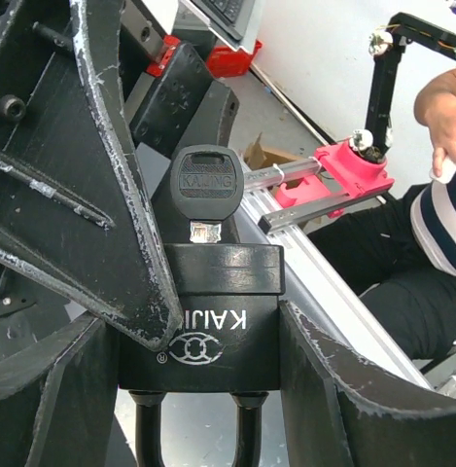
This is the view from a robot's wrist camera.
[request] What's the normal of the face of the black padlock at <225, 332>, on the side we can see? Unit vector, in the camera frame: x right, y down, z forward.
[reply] x=0.03, y=-0.11, z=-0.99
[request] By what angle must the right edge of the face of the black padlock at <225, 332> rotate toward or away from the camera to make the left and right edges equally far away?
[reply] Turn it toward the camera by 1 degree
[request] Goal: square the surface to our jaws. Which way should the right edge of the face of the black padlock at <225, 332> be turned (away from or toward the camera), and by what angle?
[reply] 0 degrees
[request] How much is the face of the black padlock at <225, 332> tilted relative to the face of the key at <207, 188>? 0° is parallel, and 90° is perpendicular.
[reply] 3 degrees
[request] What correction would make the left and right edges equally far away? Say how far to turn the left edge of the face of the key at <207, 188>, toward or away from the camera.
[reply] Turn it toward the camera by 3 degrees
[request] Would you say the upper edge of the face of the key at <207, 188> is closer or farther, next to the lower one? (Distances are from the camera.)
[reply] Farther
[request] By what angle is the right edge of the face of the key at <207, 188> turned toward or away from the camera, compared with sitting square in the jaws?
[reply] Toward by 2 degrees
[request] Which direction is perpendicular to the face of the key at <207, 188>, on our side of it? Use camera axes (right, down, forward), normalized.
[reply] x=0.00, y=-0.15, z=-0.99
